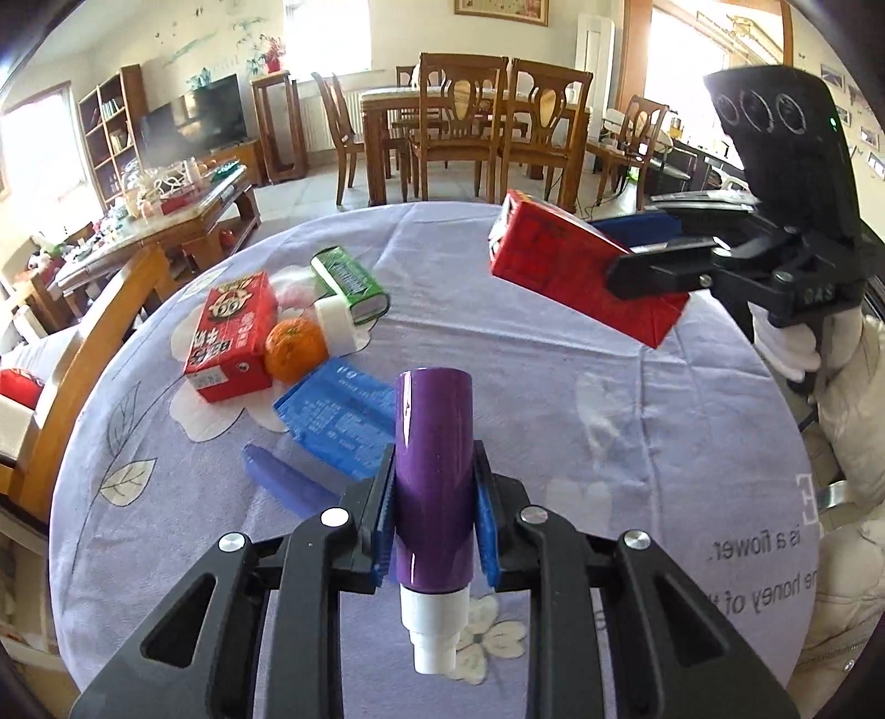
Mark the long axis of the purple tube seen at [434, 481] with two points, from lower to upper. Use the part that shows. [436, 593] and [432, 368]
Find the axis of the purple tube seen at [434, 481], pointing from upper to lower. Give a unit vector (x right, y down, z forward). x=0.02, y=0.97, z=-0.23
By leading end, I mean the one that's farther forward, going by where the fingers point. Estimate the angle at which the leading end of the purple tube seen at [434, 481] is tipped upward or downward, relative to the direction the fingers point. 63° up
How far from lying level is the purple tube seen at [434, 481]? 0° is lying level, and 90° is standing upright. 29°
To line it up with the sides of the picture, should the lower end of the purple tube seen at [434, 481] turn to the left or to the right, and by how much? Turn it 1° left
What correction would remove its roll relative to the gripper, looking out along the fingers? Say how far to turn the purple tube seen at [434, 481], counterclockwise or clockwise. Turn it 1° CW
